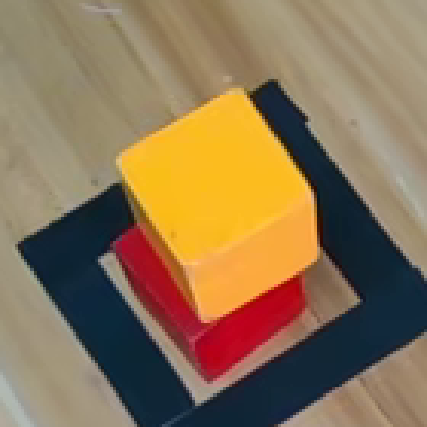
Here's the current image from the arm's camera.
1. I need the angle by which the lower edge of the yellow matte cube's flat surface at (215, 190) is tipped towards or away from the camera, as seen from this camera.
towards the camera by 30 degrees
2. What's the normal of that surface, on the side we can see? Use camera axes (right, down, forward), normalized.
[-0.11, -0.48, -0.87]
